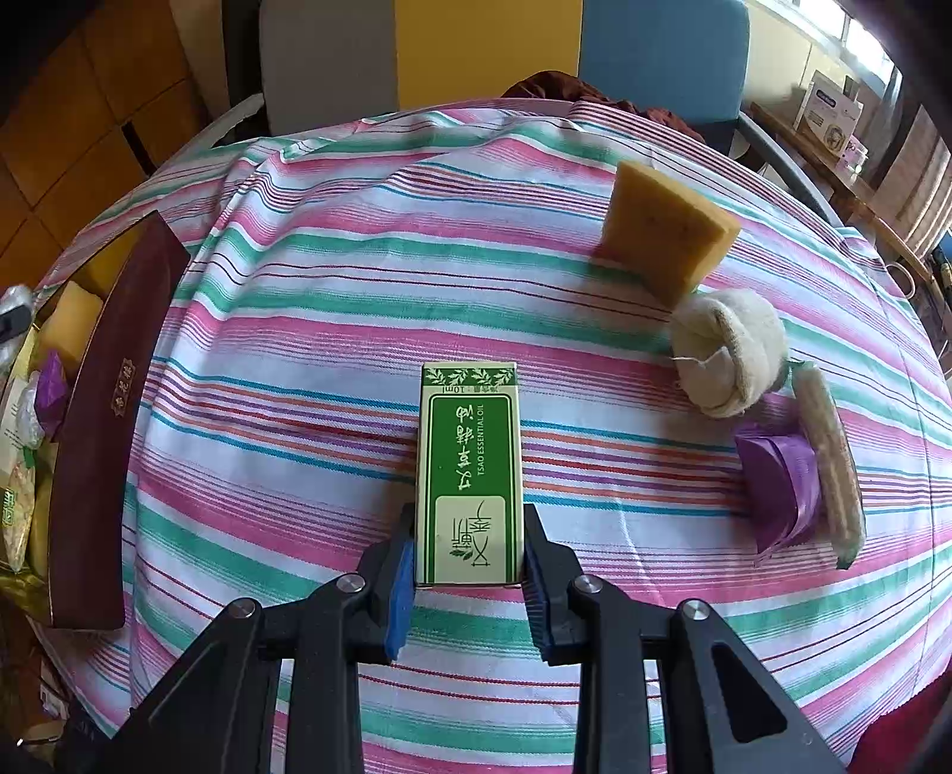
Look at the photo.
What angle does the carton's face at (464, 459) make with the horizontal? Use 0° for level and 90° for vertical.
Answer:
9°
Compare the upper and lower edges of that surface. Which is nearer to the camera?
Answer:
Lower
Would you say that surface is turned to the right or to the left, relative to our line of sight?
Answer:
Left
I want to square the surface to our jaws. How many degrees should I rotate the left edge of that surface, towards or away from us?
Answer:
Turn it 9° towards us
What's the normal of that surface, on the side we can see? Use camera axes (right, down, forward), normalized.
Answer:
[-0.13, -0.44, -0.89]
